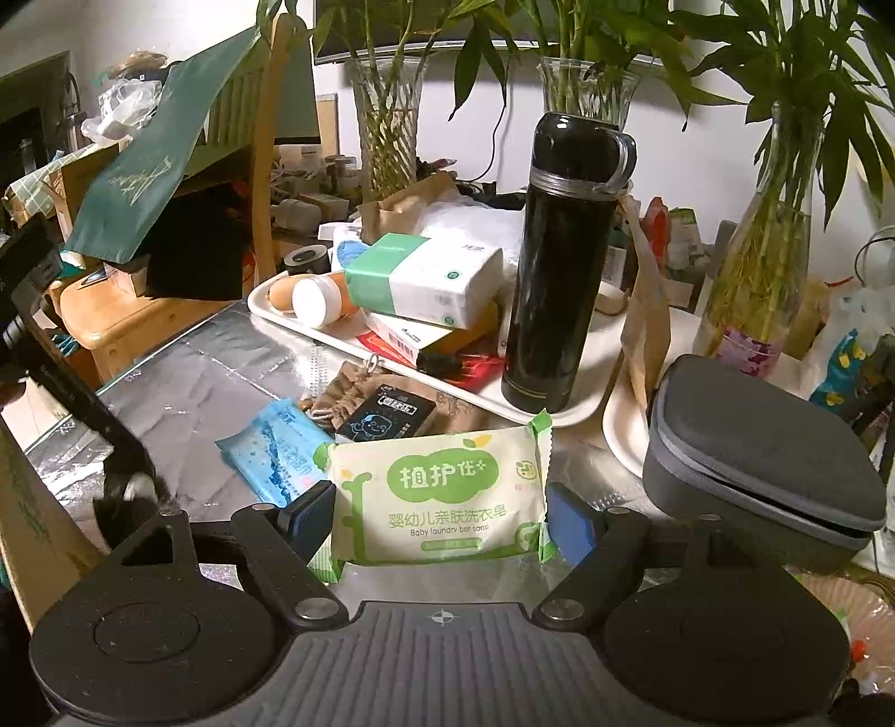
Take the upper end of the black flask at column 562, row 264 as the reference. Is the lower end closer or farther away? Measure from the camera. farther away
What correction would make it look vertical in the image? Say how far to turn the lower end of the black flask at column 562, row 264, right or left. turn it right by 12°
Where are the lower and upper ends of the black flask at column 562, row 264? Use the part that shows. column 527, row 412 and column 589, row 117
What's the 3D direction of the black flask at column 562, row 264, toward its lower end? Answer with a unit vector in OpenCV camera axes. x=-0.05, y=0.77, z=0.64
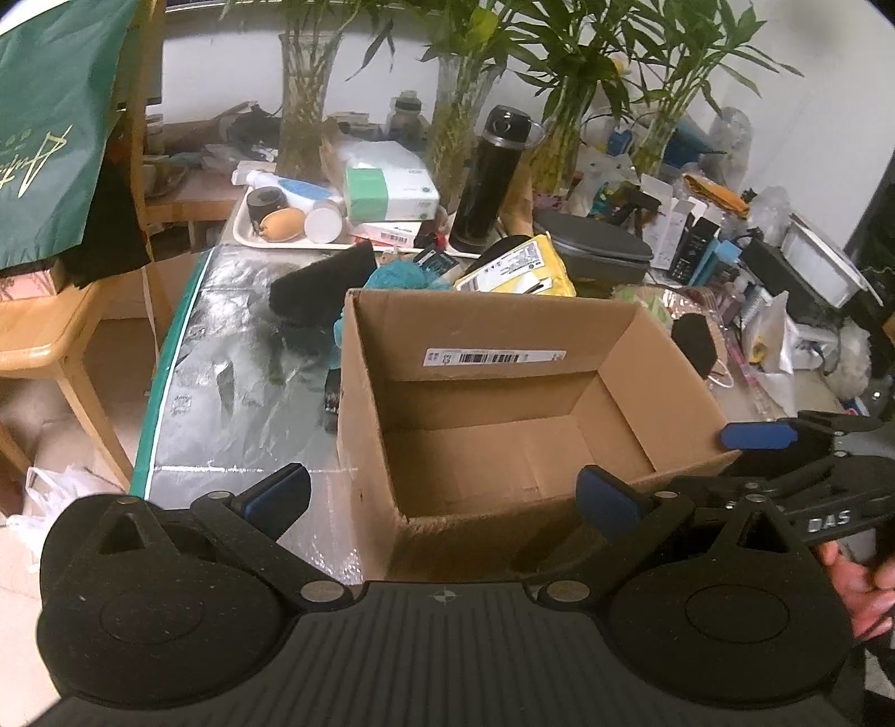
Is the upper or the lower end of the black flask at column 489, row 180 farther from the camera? the lower end
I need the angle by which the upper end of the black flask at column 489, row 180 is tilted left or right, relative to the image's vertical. right by 21°
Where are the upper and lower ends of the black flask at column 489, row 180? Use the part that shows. column 517, row 109 and column 462, row 251
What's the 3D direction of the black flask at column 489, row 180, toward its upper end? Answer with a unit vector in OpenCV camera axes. x=0.28, y=-0.66, z=-0.70
